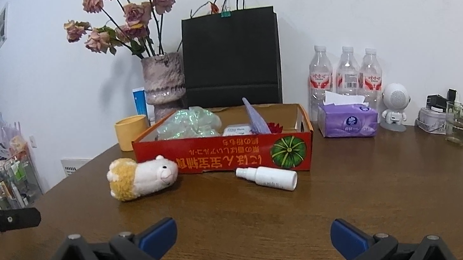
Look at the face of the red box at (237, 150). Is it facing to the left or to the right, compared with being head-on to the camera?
To the left.
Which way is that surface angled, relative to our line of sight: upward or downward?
Downward.
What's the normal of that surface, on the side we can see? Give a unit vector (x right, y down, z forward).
(-0.16, 0.36, -0.92)
